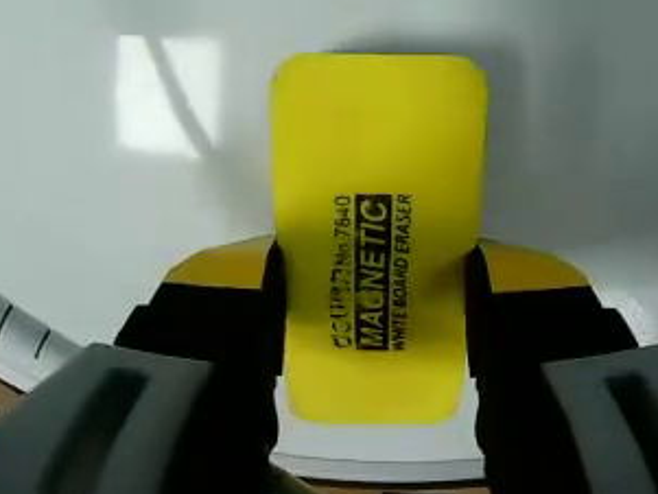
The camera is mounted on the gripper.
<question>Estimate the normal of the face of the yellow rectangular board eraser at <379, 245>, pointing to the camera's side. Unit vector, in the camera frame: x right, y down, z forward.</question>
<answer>(-0.11, 0.38, -0.92)</answer>
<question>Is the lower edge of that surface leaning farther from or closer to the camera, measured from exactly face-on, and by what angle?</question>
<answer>farther by 23°</answer>
